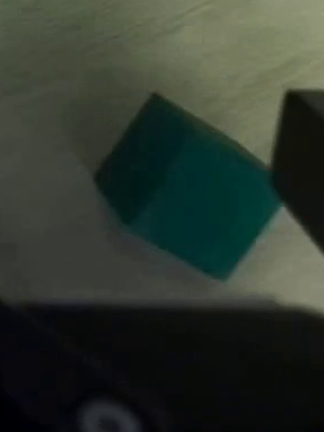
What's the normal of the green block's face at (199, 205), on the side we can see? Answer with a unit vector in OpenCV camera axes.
(0.30, 0.39, -0.87)
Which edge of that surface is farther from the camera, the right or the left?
the right edge
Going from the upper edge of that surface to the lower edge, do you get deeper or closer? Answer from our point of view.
deeper
